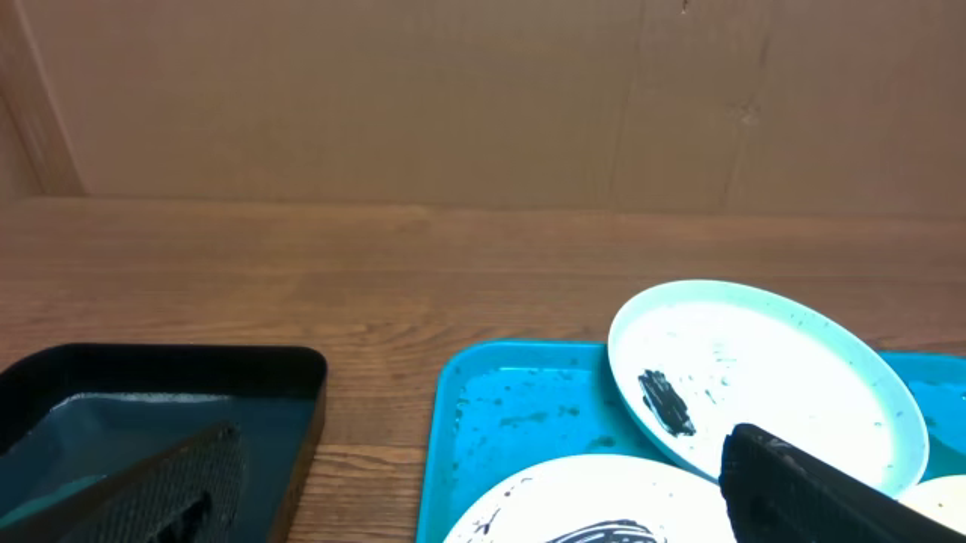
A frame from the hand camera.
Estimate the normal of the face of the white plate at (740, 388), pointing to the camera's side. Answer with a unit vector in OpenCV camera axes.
[0.02, -0.79, -0.61]

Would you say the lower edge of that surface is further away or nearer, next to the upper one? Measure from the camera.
nearer

